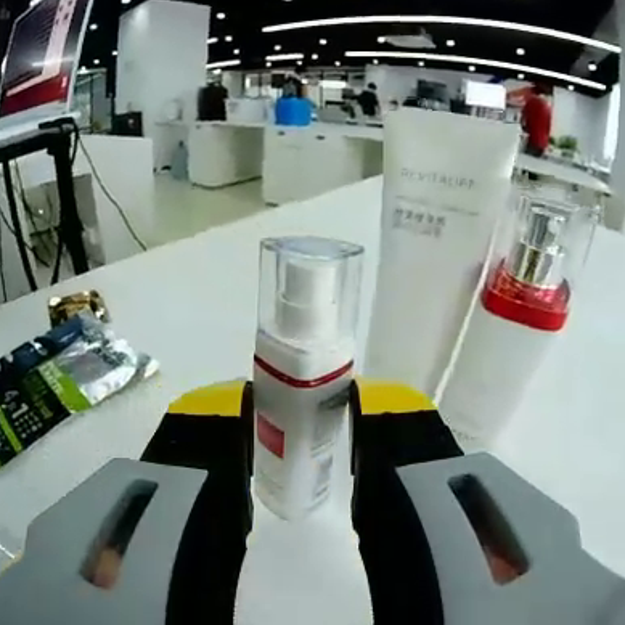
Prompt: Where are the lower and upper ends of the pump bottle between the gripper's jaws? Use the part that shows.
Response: 286,521 and 315,236

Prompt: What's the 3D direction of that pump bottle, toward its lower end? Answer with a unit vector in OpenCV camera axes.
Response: x=-0.09, y=0.93, z=0.36

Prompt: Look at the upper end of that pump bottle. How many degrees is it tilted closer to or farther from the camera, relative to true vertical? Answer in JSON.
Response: {"direction": "farther", "degrees": 14}

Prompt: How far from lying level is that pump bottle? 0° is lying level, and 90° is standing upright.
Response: 76°

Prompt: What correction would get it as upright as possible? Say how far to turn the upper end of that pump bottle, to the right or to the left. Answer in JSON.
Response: {"turn": "left", "degrees": 1}

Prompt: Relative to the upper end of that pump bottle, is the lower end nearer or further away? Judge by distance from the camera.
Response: further away

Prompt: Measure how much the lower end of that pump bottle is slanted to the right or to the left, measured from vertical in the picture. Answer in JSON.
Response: {"direction": "left", "degrees": 6}

